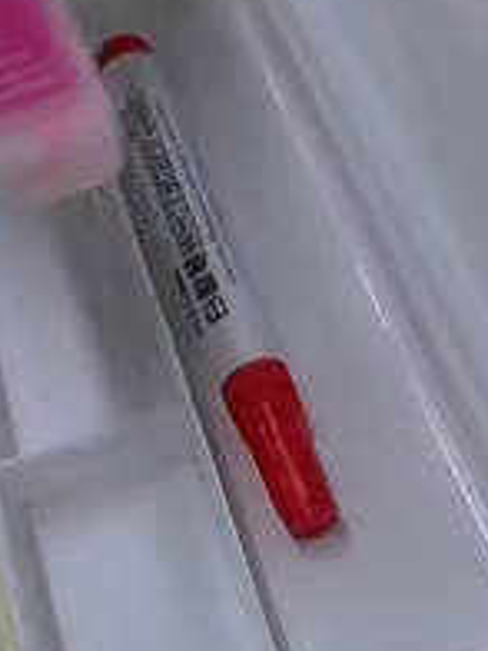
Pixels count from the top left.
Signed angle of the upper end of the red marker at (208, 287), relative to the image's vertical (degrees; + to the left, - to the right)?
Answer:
23
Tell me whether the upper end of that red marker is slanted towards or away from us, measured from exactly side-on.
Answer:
away from us
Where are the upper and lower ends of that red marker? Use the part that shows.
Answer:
(104, 42) and (313, 537)
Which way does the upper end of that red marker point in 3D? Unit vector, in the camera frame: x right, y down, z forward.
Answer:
[-0.34, -0.78, 0.52]
